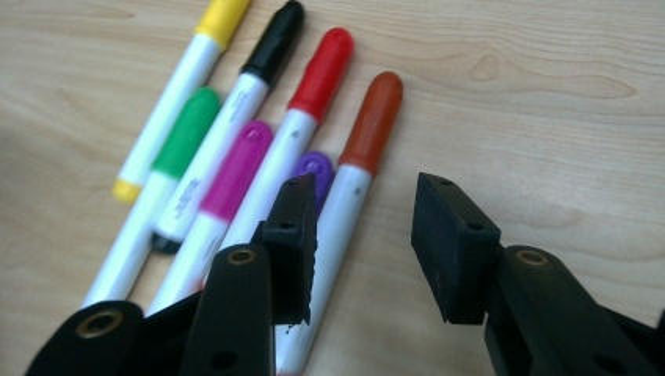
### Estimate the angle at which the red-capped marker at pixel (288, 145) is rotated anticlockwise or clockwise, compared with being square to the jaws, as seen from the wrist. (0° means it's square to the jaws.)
29 deg clockwise

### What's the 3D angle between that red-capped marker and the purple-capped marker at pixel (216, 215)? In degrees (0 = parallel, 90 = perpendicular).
2 deg

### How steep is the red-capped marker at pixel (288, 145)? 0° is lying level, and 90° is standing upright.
1 deg

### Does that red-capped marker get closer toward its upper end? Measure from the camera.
no

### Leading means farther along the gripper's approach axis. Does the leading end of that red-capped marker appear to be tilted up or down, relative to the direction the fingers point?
up

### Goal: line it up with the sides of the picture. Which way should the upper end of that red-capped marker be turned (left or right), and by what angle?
turn it 28 deg left

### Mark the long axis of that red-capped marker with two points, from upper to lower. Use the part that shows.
(349, 32) and (229, 254)

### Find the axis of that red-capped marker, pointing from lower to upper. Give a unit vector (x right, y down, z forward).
[0.44, -0.88, 0.18]

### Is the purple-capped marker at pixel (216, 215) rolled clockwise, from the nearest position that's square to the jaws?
yes

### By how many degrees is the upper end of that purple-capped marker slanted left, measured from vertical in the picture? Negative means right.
-27

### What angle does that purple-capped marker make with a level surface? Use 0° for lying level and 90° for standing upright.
1 deg

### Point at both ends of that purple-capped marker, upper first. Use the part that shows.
(263, 122) and (163, 319)

